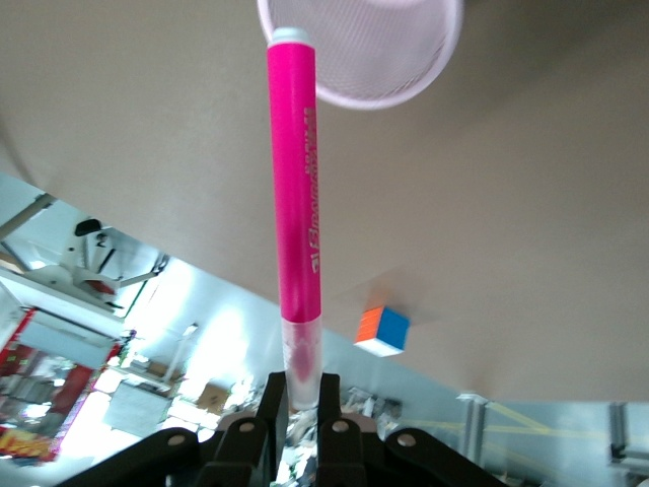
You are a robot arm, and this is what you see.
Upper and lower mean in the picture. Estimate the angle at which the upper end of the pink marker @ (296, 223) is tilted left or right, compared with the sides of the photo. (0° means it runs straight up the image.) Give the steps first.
Ends: upper (290, 27); lower (303, 408)
Result: left by 2°
